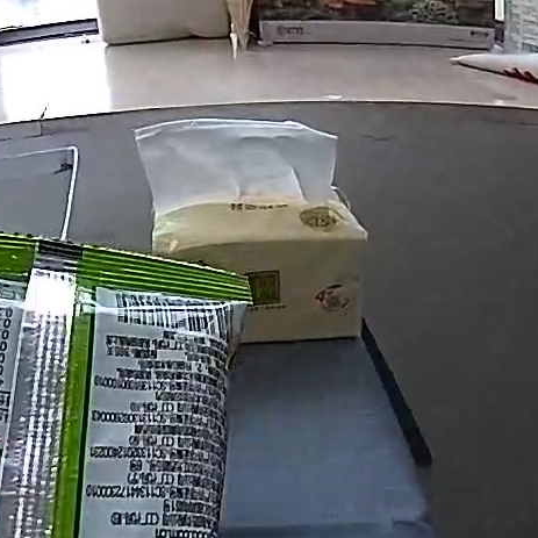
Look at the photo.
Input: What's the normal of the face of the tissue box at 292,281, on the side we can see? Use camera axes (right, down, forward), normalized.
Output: (0.13, 0.43, -0.89)
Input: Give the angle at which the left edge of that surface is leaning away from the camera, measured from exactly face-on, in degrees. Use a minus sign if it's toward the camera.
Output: -10
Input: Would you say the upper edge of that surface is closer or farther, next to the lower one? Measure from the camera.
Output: closer
